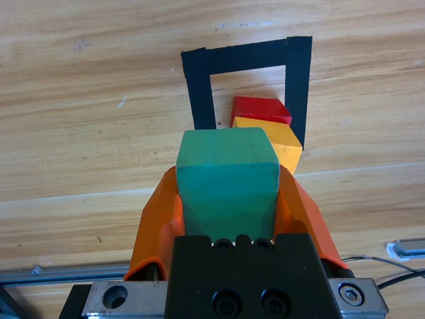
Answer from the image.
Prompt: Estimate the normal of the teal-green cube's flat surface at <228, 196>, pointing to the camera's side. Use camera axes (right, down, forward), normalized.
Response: x=0.02, y=0.42, z=-0.91

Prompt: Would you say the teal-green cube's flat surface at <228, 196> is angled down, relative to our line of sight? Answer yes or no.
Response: yes

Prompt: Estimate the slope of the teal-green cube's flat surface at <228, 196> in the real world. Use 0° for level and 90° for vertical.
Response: 7°

